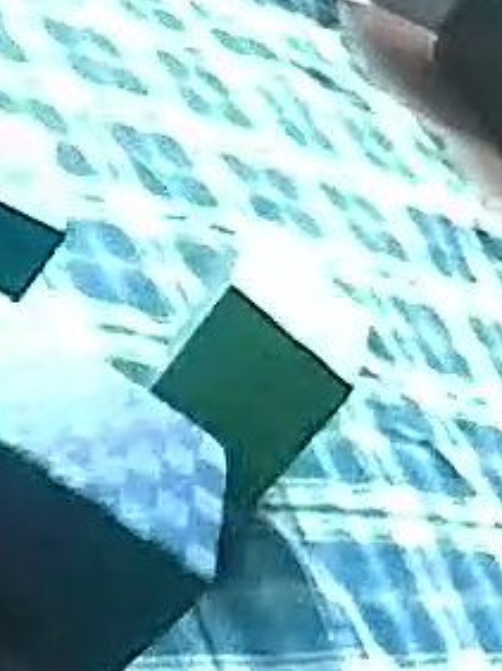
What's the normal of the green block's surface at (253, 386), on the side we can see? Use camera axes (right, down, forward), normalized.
[-0.17, 0.40, -0.90]
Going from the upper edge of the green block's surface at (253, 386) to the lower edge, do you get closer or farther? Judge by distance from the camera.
Farther.
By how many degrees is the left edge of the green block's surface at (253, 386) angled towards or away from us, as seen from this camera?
11° away from us.
